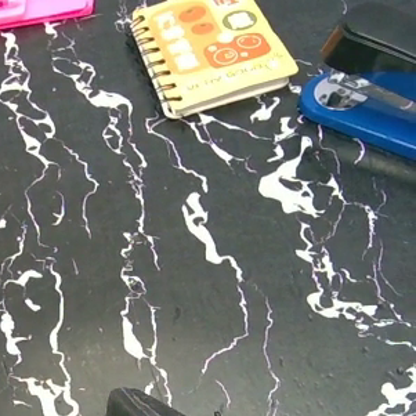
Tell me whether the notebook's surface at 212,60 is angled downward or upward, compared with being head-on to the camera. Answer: up
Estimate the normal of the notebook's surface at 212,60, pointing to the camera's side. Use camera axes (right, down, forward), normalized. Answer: [0.07, -0.59, -0.81]
